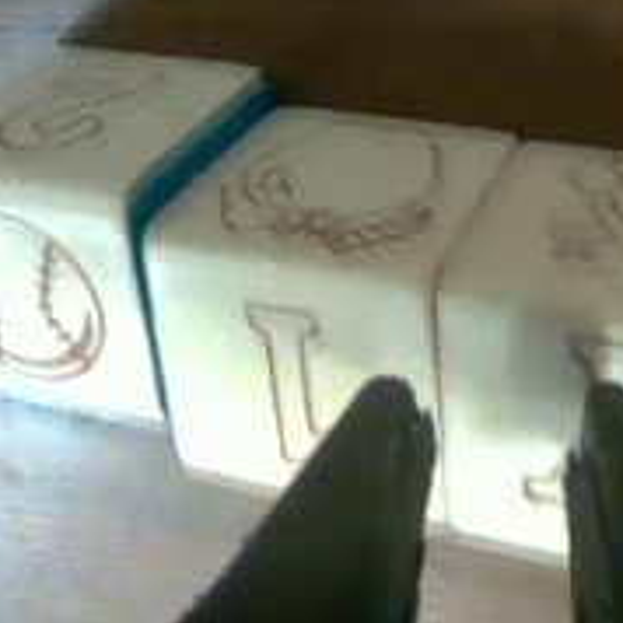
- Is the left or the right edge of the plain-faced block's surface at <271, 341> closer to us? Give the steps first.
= Normal (right, down, forward): (-0.41, 0.56, -0.72)
Result: right
